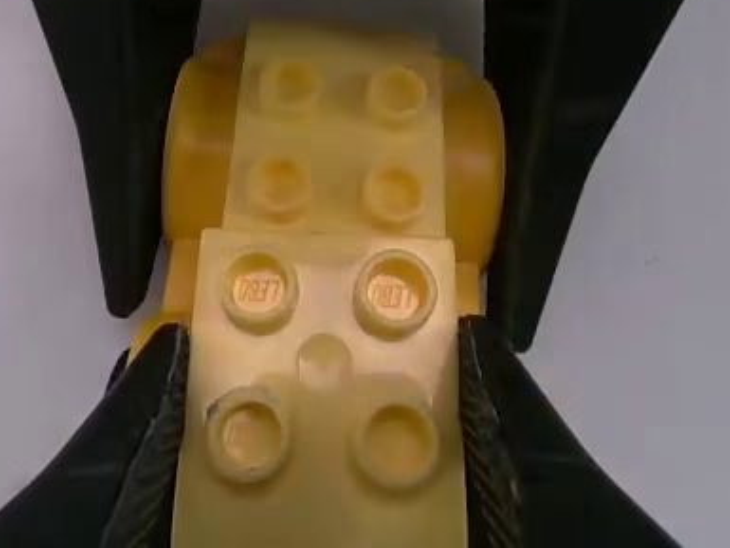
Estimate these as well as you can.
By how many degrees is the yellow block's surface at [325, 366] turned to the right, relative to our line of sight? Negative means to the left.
1
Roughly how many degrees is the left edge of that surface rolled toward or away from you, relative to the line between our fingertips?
0 degrees
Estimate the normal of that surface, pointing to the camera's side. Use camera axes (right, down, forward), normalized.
(0.07, -0.24, -0.97)
